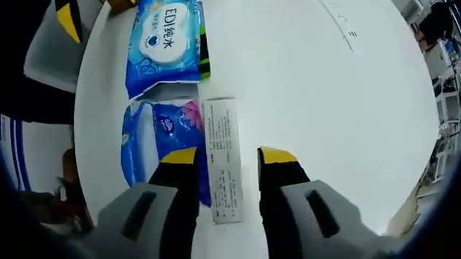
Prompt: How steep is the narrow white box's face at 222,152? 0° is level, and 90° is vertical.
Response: 2°

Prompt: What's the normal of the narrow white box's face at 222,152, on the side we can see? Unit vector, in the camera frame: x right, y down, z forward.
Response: x=0.02, y=-0.06, z=-1.00

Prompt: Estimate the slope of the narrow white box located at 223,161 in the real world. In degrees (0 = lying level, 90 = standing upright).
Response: 0°

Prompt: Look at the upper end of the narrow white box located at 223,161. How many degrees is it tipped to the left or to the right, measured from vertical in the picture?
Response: 5° left

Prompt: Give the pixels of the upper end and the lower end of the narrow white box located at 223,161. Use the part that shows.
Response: 219,97 and 229,223

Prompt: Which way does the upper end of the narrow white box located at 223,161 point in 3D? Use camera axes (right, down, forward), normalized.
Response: x=-0.08, y=-1.00, z=0.05

